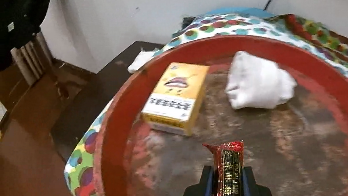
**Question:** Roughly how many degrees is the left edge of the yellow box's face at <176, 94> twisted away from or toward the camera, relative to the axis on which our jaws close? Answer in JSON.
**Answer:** {"direction": "toward", "degrees": 3}

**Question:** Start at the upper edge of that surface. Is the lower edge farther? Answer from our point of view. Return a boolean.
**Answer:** False

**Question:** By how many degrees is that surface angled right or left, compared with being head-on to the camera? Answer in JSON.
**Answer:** {"direction": "left", "degrees": 12}

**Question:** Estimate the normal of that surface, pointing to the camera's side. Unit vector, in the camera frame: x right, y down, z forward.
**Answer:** x=-0.16, y=-0.67, z=-0.72

